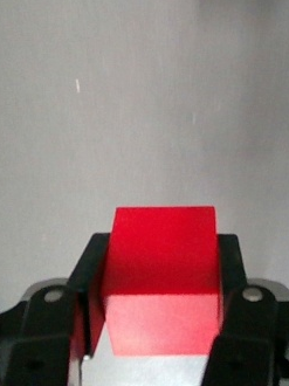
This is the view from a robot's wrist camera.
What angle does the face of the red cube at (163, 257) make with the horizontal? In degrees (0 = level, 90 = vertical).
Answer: 88 deg.
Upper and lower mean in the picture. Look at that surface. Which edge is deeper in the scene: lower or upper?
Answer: Upper.
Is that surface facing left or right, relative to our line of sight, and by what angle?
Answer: 7 deg left.
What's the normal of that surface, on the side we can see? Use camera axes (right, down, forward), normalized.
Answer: x=-0.11, y=-0.72, z=-0.68
